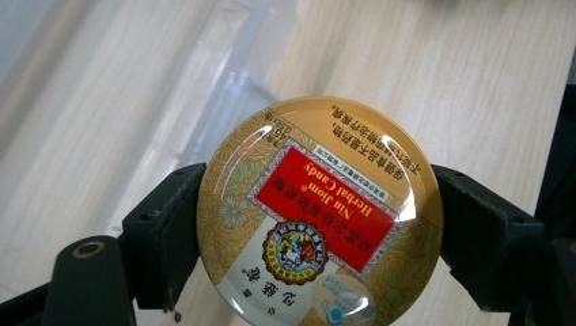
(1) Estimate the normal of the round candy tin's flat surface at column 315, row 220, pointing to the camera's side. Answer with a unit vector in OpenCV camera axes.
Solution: x=-0.01, y=-0.05, z=-1.00
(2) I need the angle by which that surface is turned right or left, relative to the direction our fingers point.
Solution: Left by 1°.
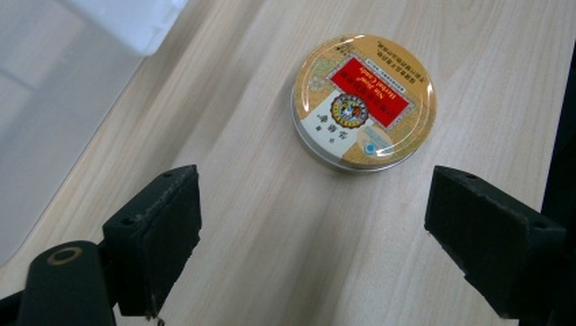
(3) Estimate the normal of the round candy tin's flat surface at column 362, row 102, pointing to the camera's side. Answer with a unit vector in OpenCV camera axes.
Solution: x=0.03, y=-0.26, z=-0.97
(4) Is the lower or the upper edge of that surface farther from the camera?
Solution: Upper.
